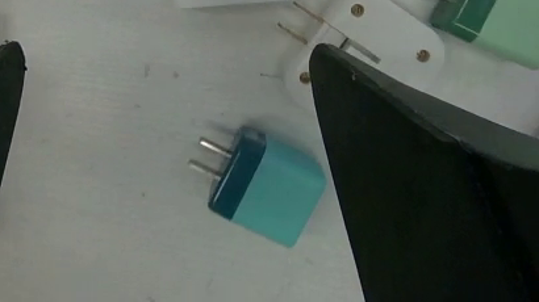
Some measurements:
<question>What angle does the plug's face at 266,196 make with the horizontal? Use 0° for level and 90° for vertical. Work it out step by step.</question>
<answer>Normal (right, down, forward): (0.01, 0.33, -0.94)
Up: (0.00, 0.33, -0.94)
Result: 1°</answer>
